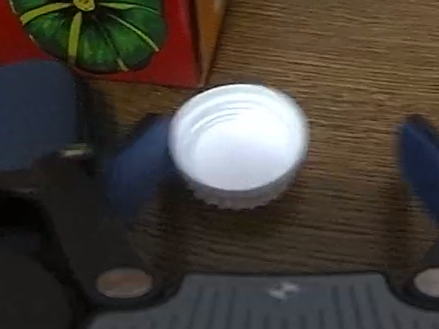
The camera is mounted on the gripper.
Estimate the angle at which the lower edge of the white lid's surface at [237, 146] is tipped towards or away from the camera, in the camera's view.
30 degrees towards
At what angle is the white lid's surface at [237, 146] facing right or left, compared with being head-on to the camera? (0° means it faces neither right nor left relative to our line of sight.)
5 degrees right
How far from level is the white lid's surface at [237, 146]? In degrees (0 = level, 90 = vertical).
10 degrees
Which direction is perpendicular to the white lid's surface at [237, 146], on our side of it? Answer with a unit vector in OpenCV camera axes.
x=0.05, y=-0.47, z=-0.88
